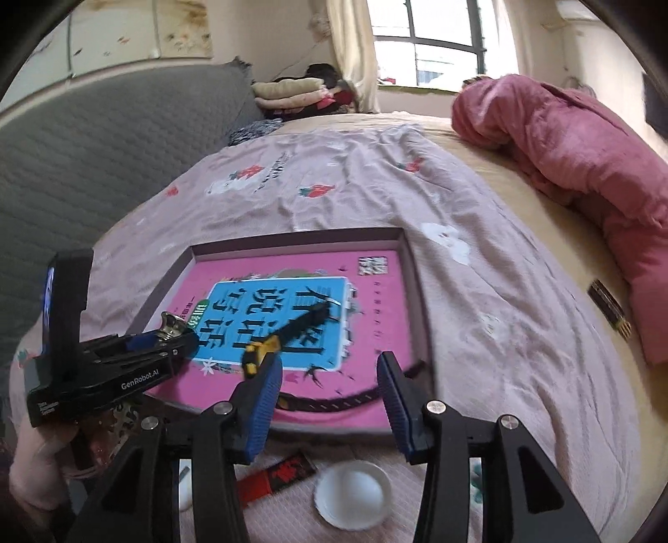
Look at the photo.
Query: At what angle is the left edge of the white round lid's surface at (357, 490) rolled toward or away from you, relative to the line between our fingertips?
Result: away by 8°
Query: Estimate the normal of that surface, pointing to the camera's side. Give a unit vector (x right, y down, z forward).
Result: (-0.13, -0.76, -0.64)
